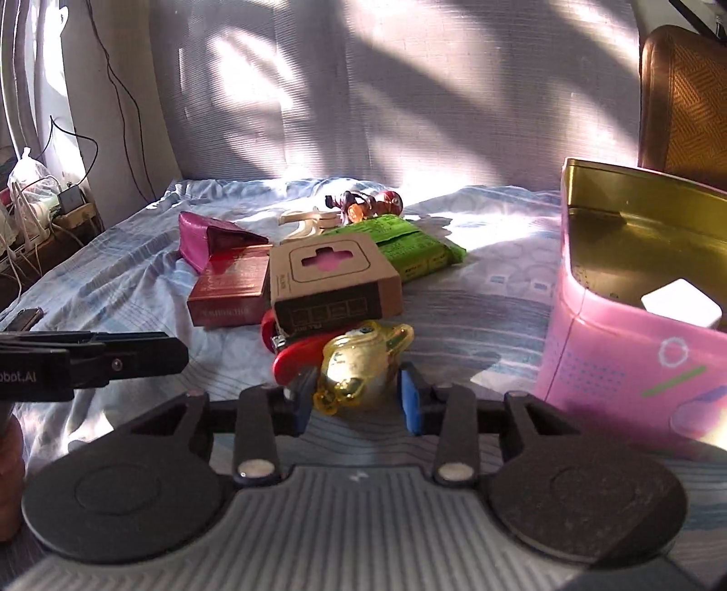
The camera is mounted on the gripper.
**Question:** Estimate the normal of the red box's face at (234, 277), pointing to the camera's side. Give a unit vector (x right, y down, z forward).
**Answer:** x=-0.02, y=-0.85, z=-0.53

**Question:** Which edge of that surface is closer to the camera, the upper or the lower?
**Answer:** The lower edge

